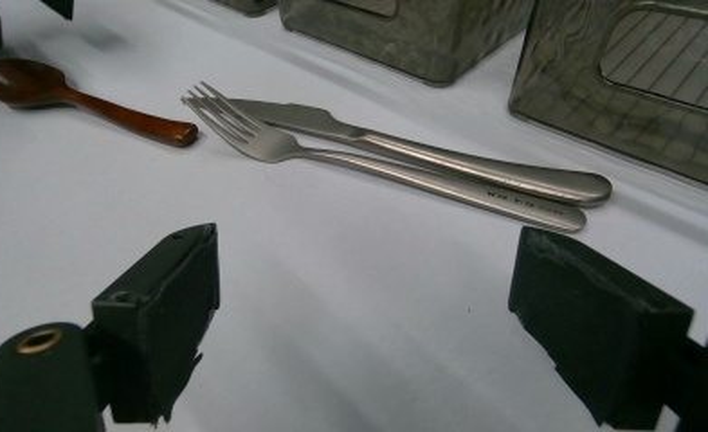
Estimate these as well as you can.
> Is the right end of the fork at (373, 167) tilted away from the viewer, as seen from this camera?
No.
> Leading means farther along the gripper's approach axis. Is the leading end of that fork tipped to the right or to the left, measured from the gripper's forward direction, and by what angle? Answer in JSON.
{"direction": "left", "degrees": 63}
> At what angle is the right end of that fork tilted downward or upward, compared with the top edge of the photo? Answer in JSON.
{"direction": "down", "degrees": 14}
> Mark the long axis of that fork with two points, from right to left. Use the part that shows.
(585, 221) and (178, 118)
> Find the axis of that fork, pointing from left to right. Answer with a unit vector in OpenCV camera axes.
x=0.91, y=0.28, z=-0.31
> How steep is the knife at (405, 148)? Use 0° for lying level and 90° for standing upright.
0°.
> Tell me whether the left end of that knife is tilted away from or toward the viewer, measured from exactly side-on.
Away.
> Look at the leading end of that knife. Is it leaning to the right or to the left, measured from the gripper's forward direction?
Left.
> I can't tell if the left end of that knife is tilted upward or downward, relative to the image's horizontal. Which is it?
Up.
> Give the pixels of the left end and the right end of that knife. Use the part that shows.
(229, 101) and (606, 203)
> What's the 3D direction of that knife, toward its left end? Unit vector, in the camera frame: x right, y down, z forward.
x=-0.88, y=-0.32, z=0.35
